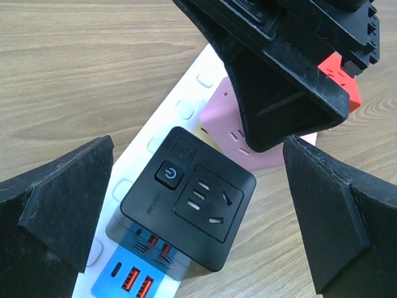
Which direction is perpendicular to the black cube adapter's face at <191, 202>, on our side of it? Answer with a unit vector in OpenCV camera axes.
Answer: (0.31, -0.38, -0.87)
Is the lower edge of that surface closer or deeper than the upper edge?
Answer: closer
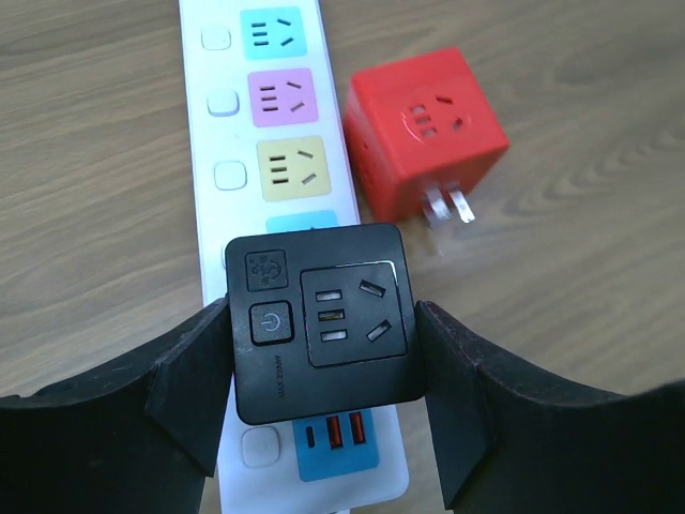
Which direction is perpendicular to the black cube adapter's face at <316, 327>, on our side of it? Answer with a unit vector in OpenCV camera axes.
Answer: (0.09, -0.30, -0.95)
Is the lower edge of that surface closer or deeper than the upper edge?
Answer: closer
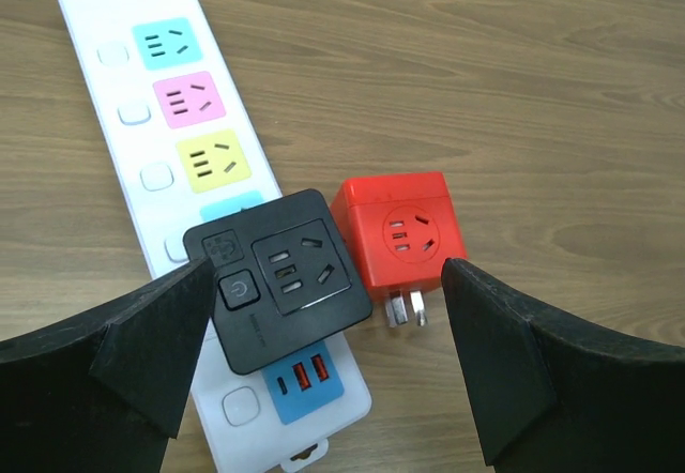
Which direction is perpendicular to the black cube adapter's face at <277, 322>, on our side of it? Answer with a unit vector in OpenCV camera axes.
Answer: (0.24, -0.30, -0.92)
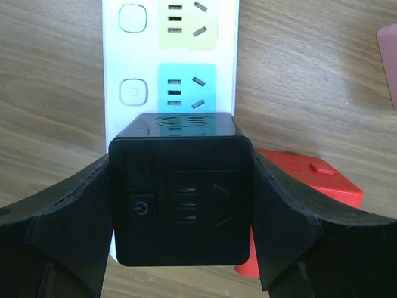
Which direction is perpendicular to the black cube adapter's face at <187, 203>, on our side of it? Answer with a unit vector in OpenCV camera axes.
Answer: (0.01, 0.22, -0.98)
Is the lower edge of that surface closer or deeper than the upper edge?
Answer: deeper
